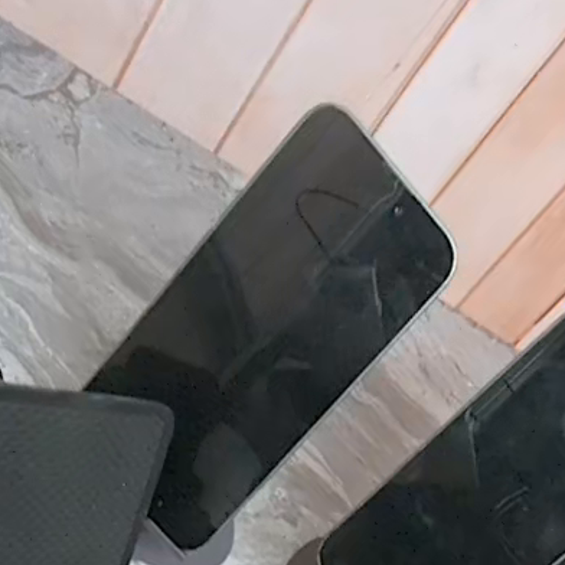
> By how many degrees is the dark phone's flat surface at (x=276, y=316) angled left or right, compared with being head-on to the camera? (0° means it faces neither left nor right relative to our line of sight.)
5° left
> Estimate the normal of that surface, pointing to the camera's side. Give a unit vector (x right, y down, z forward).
x=-0.08, y=-0.02, z=-1.00
